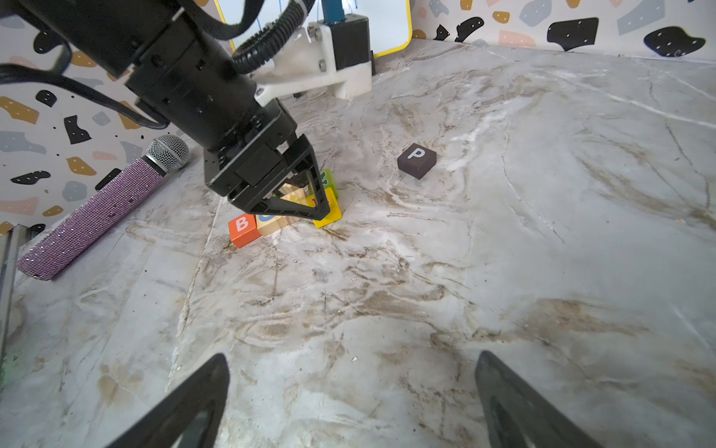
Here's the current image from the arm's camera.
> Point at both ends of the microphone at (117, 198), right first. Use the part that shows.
(182, 139) and (31, 276)
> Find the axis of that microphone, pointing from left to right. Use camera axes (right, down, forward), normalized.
[0.56, -0.76, 0.33]
